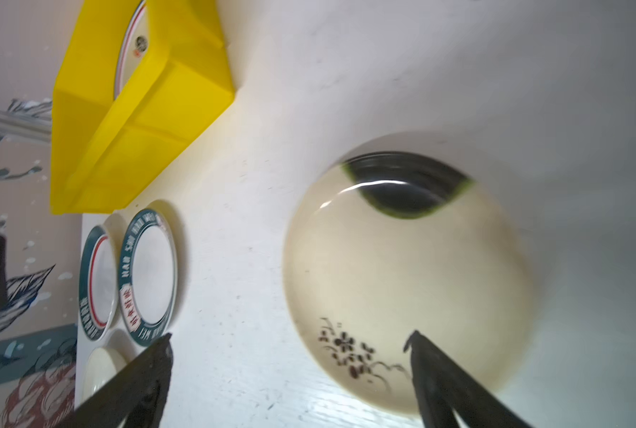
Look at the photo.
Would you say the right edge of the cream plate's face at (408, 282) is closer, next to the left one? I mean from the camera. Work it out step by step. Normal (right, down, forward): x=-0.50, y=-0.07, z=-0.86
Result: Yes
